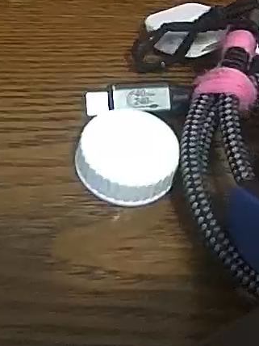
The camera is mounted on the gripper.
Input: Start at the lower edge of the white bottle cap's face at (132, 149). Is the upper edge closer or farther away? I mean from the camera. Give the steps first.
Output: Normal (right, down, forward): [0.13, -0.54, -0.83]
Result: farther away
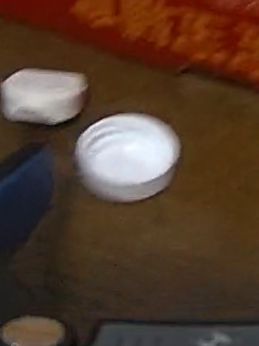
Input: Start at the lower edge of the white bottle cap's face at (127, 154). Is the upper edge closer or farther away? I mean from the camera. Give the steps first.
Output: Normal (right, down, forward): [-0.03, -0.61, -0.79]
Result: farther away
